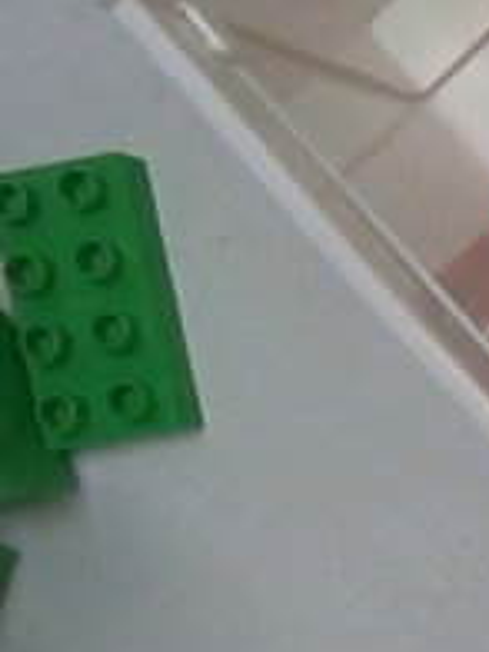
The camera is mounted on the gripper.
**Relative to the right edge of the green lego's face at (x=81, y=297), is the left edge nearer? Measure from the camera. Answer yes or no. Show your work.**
Normal (right, down, forward): x=-0.51, y=-0.06, z=-0.86
Result: No.

